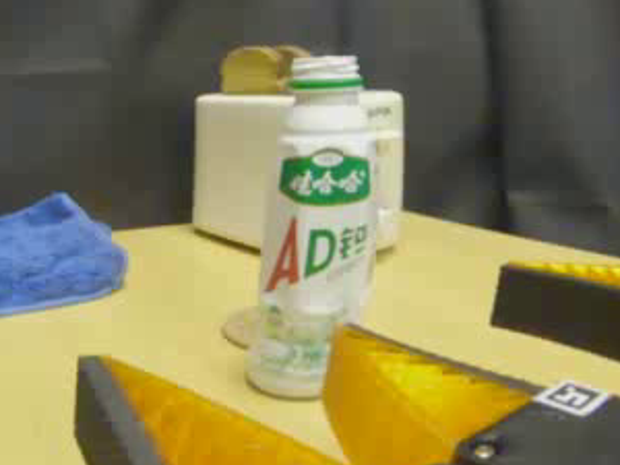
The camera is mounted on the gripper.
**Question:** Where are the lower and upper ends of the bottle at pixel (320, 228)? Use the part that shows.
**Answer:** (285, 397) and (331, 56)

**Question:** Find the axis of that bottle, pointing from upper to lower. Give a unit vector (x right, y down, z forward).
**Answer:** (-0.09, 0.96, 0.28)

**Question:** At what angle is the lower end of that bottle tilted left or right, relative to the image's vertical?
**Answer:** 8° left

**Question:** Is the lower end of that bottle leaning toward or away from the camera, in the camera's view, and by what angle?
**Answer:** 17° away

